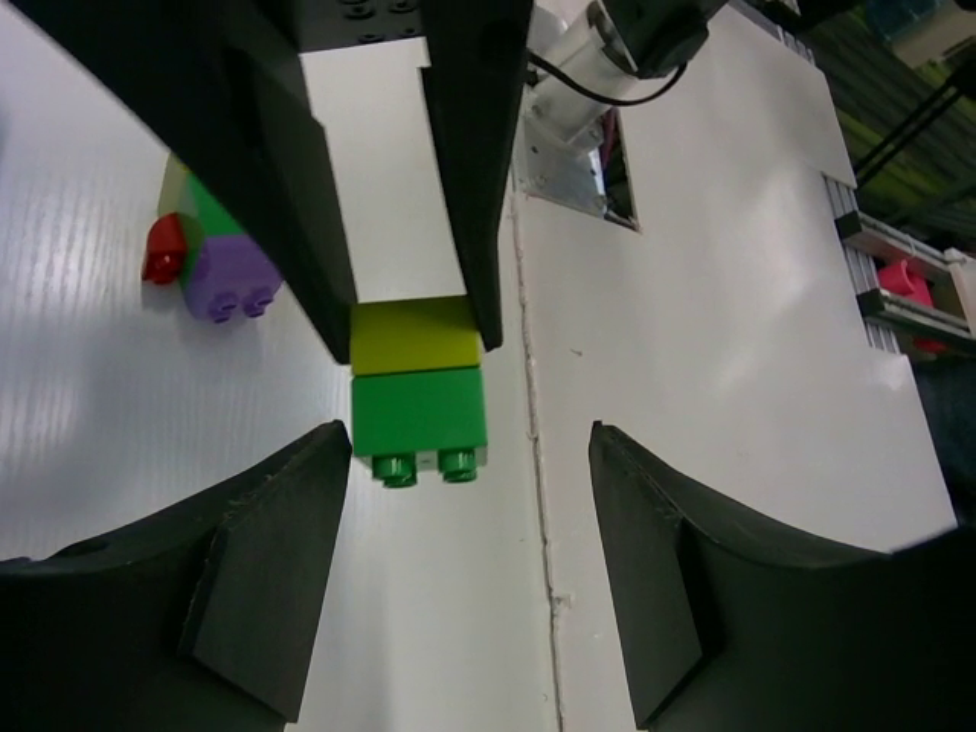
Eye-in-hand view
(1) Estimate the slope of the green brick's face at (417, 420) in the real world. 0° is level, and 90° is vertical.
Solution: 32°
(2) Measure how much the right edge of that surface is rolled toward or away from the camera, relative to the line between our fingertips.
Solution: 0°
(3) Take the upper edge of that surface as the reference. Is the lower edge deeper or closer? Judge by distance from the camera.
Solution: closer
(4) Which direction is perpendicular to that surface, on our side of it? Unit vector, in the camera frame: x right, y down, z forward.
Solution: [-0.01, -0.30, -0.95]
